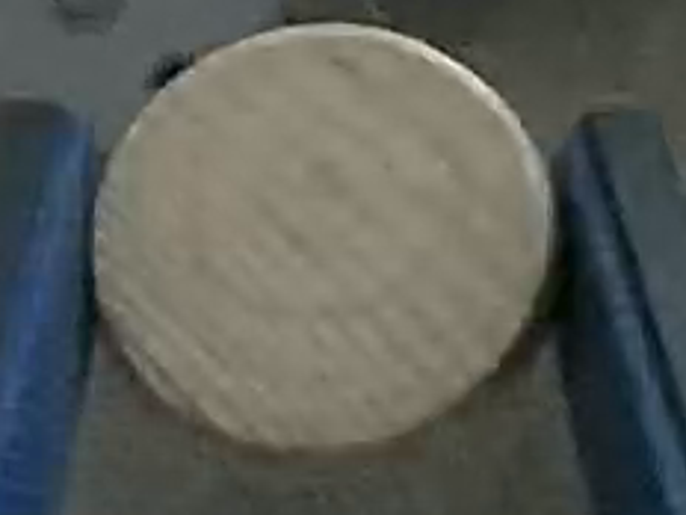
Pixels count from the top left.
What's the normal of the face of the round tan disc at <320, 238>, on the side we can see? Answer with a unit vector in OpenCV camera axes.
[-0.08, -0.35, -0.93]
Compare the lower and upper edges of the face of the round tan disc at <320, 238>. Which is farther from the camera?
the upper edge
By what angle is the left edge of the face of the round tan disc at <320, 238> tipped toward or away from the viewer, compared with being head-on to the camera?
5 degrees away from the viewer
